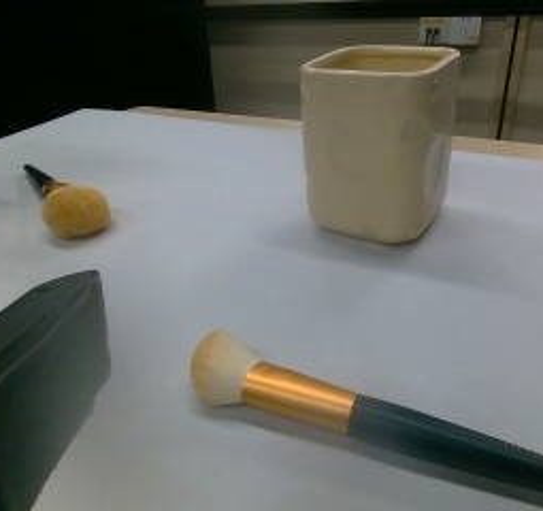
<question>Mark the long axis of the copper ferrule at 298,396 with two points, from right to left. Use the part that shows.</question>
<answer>351,414 and 246,378</answer>
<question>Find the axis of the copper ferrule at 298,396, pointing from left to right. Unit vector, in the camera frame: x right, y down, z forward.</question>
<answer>(0.90, 0.20, -0.39)</answer>
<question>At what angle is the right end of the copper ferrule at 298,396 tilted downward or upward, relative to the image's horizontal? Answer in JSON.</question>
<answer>{"direction": "down", "degrees": 19}</answer>
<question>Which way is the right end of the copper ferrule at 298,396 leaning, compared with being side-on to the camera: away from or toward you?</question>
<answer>Toward.</answer>
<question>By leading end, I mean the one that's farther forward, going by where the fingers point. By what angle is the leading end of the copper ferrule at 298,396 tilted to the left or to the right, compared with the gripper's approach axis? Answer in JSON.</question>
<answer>{"direction": "left", "degrees": 66}</answer>
